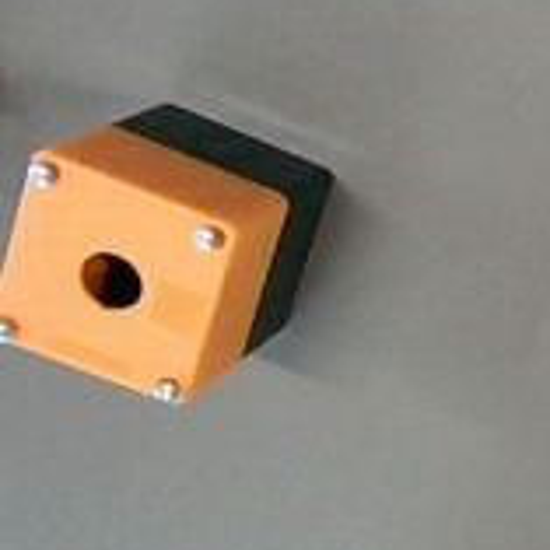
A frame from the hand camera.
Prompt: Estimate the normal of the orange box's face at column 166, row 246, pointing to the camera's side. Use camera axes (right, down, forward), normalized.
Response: [-0.50, 0.35, -0.79]

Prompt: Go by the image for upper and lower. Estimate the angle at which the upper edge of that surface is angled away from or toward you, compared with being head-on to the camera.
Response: Toward me by 24°

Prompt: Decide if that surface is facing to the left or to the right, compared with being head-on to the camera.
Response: To the left

